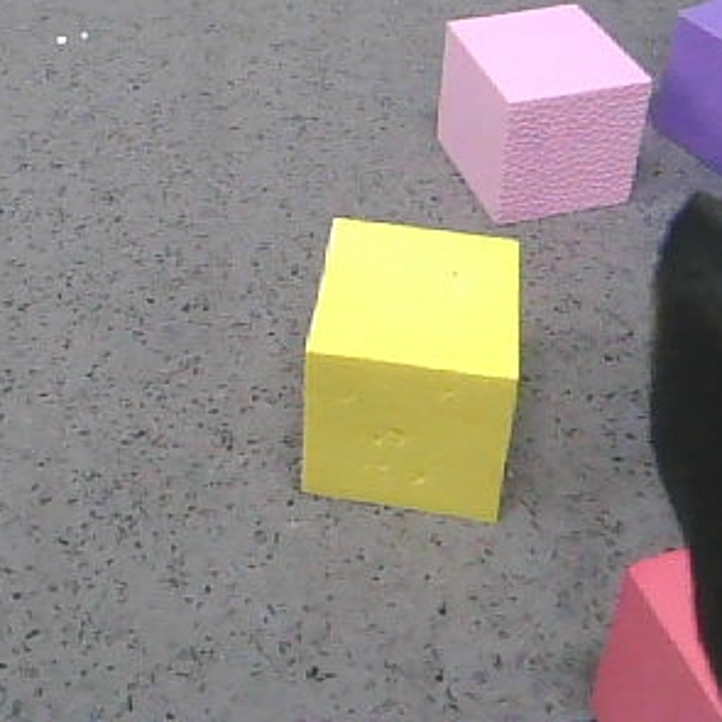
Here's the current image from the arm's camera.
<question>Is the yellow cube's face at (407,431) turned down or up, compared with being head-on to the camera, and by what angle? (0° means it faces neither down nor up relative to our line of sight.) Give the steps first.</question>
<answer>Normal (right, down, forward): [-0.13, 0.71, -0.69]
Result: 49 degrees down</answer>
